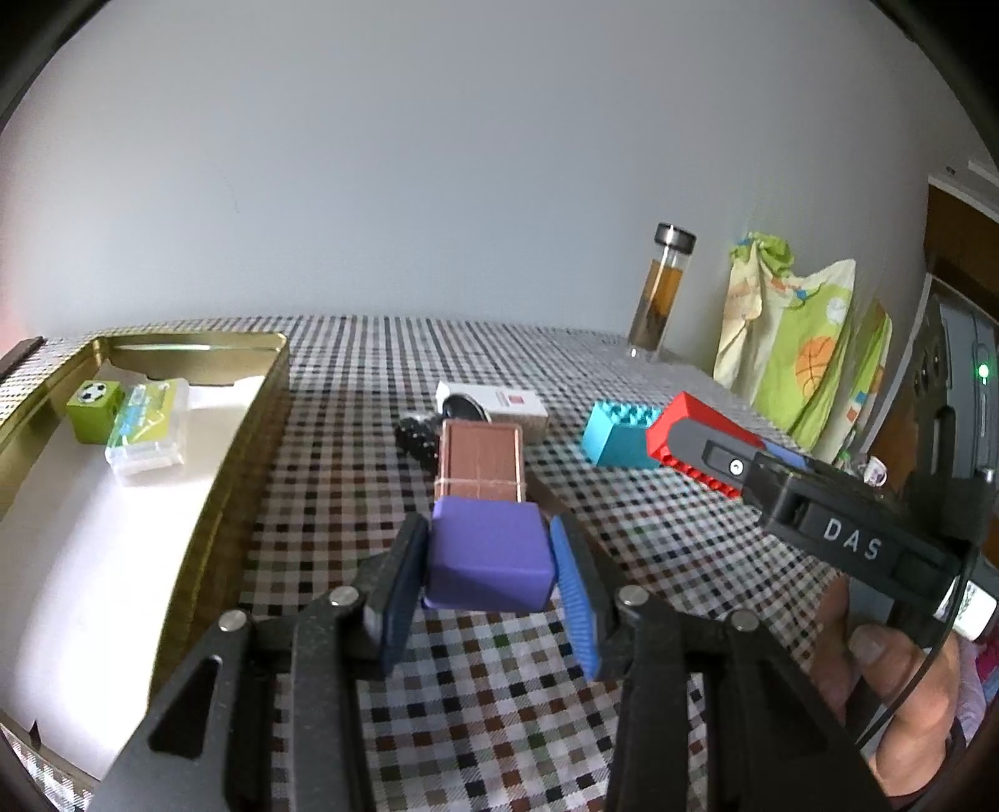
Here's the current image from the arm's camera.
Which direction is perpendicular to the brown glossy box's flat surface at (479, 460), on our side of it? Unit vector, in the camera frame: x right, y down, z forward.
x=0.40, y=-0.38, z=-0.83
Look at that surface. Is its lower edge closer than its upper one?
yes
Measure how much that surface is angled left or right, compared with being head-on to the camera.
21° right
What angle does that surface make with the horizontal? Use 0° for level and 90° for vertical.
37°
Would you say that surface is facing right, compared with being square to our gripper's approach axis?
yes
